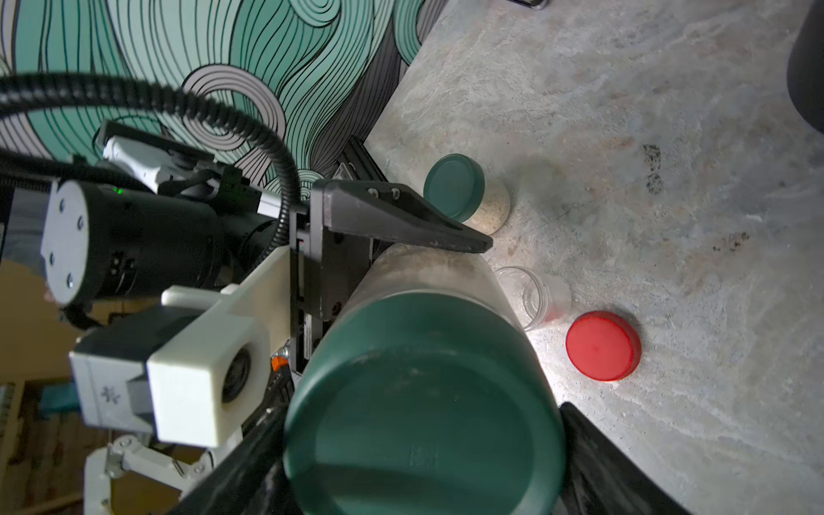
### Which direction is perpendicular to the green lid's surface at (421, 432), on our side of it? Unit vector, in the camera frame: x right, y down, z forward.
[-0.04, 0.21, -0.98]

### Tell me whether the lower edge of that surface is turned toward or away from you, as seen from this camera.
away

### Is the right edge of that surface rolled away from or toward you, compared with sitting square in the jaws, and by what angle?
0 degrees

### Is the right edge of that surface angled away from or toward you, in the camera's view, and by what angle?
1 degree toward

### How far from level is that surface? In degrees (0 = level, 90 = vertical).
43 degrees

